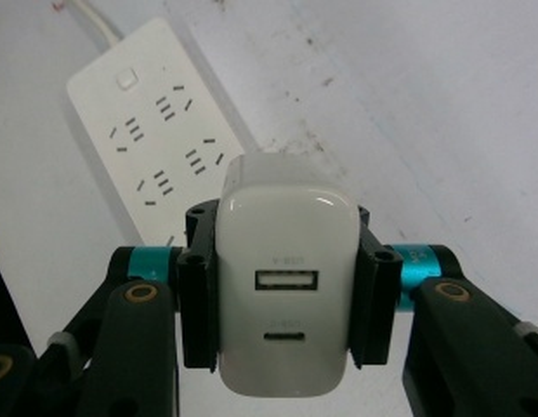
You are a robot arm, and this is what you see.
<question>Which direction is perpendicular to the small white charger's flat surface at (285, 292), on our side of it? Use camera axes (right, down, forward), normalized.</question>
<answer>(0.06, 0.27, -0.96)</answer>
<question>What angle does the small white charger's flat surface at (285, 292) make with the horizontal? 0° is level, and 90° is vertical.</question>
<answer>22°</answer>
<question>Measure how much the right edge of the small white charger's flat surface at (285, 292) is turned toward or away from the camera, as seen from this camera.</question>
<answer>6° away</answer>
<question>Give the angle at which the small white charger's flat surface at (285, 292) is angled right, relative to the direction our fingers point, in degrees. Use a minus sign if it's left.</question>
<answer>-2</answer>
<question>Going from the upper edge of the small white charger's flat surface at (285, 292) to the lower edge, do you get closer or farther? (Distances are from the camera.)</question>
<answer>Farther</answer>
